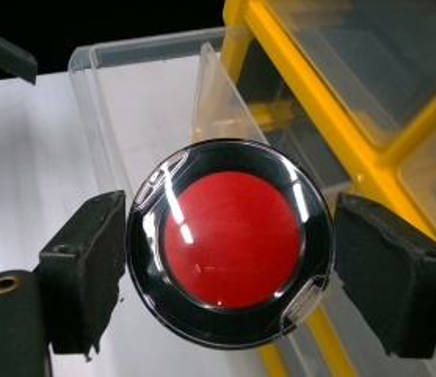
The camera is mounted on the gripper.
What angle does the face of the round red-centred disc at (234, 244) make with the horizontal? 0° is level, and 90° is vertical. 20 deg
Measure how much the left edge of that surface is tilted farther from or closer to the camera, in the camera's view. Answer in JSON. {"direction": "closer", "degrees": 7}
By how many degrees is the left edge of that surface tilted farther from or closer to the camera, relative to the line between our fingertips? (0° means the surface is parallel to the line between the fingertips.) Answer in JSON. {"direction": "closer", "degrees": 1}
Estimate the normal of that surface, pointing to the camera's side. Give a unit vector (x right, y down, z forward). [0.08, -0.23, -0.97]
